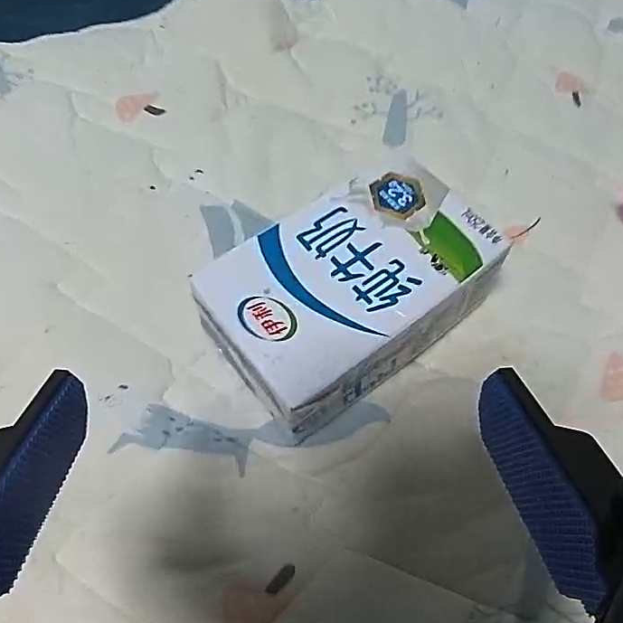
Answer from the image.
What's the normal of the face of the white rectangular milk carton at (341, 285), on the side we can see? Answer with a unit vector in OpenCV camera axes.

[0.02, -0.49, -0.87]

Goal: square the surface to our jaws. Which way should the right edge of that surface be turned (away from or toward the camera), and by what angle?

turn it 3° away from the camera

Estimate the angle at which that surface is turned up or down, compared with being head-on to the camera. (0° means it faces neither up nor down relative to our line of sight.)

32° up

